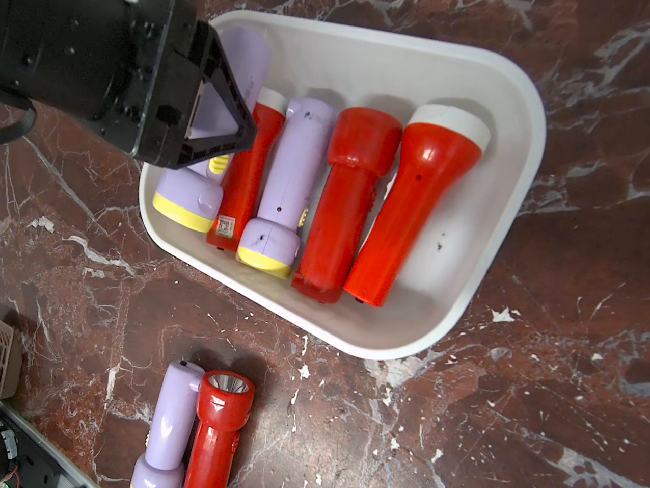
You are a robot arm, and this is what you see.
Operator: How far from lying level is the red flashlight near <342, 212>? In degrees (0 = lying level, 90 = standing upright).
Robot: 5°
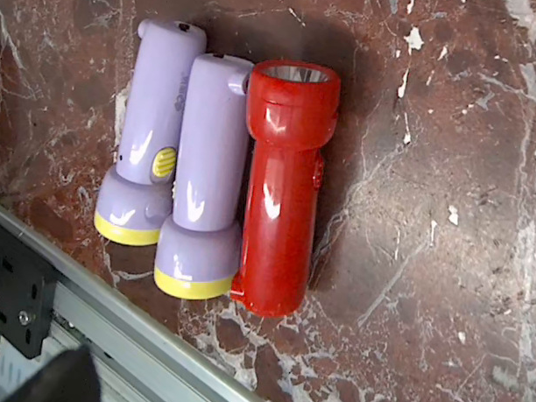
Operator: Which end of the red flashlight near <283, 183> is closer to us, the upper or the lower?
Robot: Upper
